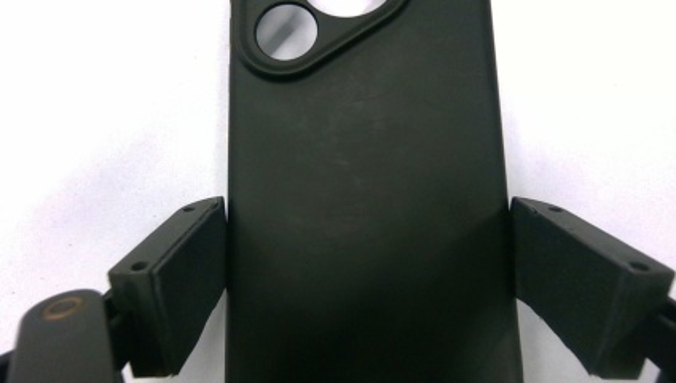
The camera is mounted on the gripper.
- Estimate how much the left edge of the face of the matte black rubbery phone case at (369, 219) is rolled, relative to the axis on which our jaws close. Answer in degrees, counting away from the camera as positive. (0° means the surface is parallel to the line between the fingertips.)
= 2
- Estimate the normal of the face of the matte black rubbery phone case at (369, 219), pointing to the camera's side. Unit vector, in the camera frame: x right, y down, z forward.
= [-0.04, -0.08, -1.00]
